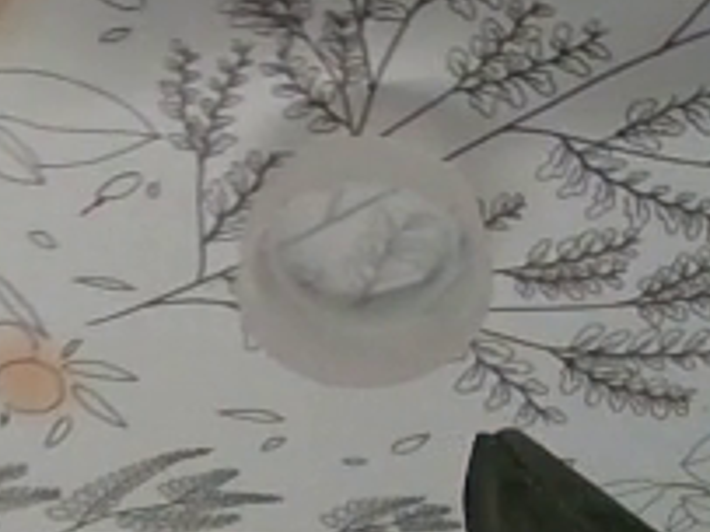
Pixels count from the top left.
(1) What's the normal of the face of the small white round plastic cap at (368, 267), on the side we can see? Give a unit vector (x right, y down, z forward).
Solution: x=-0.01, y=0.53, z=-0.85
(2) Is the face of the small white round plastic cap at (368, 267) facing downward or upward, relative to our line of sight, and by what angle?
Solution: Downward by 32 deg
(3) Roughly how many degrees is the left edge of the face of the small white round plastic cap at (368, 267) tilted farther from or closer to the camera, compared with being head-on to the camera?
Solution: 0 deg
